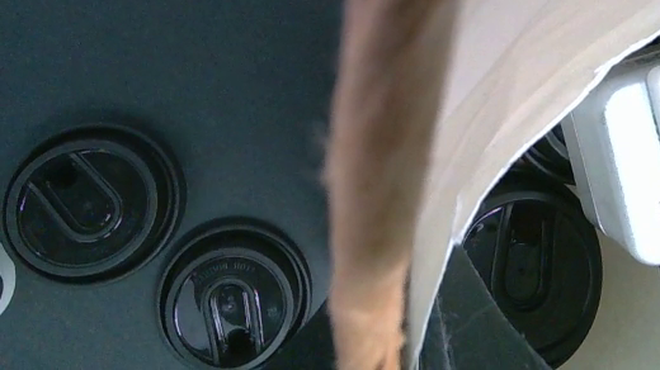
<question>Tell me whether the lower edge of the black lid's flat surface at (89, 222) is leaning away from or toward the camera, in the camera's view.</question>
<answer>away from the camera</answer>
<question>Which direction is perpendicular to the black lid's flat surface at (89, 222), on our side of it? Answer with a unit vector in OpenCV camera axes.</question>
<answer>[0.13, 0.09, -0.99]</answer>
